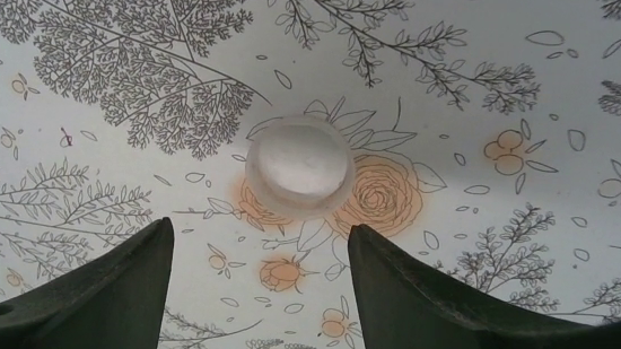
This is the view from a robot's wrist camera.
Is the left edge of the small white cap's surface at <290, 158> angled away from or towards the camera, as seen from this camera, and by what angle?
20 degrees away from the camera
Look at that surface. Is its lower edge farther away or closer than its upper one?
farther away
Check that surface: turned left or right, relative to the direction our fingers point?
left
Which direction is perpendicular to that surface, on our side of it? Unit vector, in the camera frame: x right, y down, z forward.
x=-0.30, y=0.27, z=-0.92
